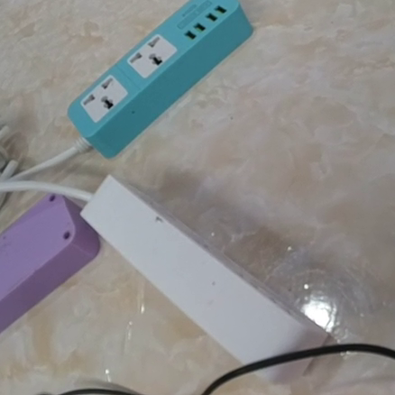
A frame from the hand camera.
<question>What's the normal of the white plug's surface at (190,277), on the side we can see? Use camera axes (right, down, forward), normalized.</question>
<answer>[-0.47, -0.34, -0.81]</answer>
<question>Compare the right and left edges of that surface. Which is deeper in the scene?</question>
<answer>the left edge</answer>
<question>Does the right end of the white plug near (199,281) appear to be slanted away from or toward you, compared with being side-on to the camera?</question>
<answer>toward me</answer>
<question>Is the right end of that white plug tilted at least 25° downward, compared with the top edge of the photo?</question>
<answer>yep</answer>
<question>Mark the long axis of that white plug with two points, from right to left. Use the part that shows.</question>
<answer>(307,367) and (95,191)</answer>
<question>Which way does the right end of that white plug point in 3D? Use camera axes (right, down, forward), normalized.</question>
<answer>[0.67, 0.47, -0.58]</answer>
